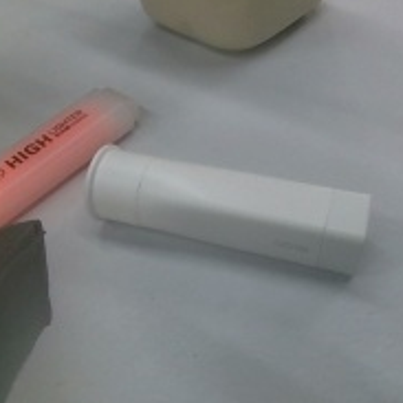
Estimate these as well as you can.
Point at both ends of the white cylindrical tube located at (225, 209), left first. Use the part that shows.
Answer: (87, 178) and (365, 240)
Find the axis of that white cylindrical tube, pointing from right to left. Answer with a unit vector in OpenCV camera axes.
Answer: (-0.95, -0.21, 0.24)
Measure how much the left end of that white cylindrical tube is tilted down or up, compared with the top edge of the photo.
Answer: Up by 13°
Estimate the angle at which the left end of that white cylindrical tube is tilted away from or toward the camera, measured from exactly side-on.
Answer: Away from the camera by 12°
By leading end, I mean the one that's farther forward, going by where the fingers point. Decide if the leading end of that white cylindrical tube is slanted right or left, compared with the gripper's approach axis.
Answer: Left
